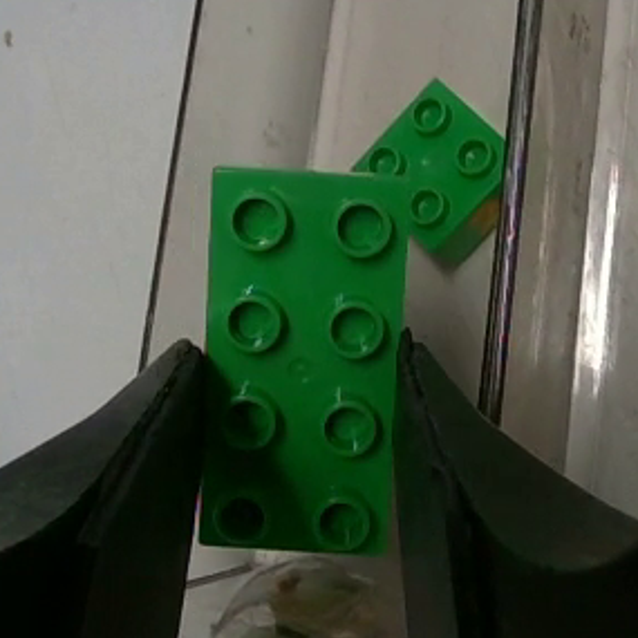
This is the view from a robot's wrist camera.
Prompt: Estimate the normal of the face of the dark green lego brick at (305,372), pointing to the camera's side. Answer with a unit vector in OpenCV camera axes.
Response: (-0.01, 0.06, -1.00)

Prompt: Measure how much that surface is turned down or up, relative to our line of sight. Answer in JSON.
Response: {"direction": "down", "degrees": 7}

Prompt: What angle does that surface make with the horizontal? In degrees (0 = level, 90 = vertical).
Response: 28°

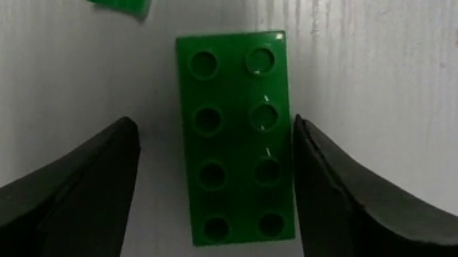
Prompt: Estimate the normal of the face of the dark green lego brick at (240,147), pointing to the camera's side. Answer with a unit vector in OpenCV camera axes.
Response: (-0.03, 0.22, -0.98)

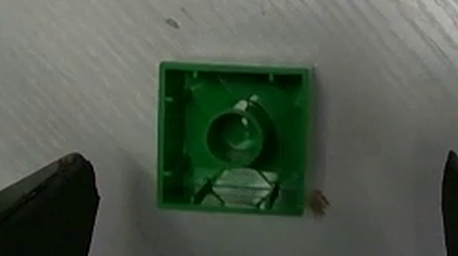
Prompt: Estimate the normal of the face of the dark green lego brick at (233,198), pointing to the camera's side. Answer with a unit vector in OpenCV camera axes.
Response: (-0.26, 0.09, -0.96)

